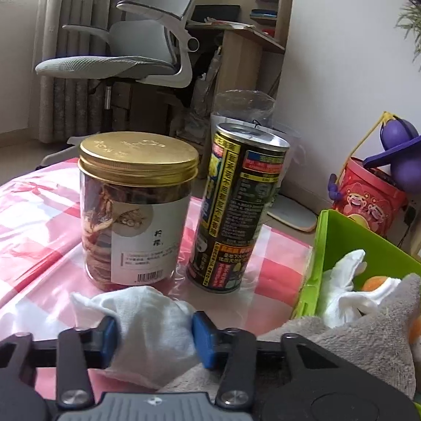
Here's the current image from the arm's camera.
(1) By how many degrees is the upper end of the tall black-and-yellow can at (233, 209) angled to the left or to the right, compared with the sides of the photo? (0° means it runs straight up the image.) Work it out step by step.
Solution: Ends: upper (254, 128); lower (208, 290)
Result: Right by 16°.
